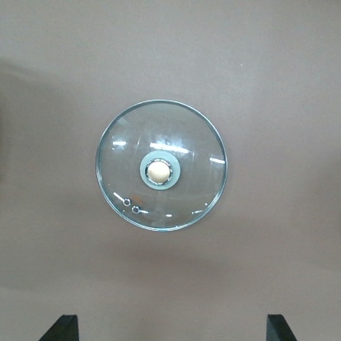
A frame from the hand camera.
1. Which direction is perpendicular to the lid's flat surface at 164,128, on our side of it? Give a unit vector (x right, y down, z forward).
x=-0.05, y=0.10, z=-0.99
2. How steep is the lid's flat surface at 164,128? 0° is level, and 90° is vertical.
0°
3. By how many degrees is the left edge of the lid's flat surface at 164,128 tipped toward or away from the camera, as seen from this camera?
Away by 4°
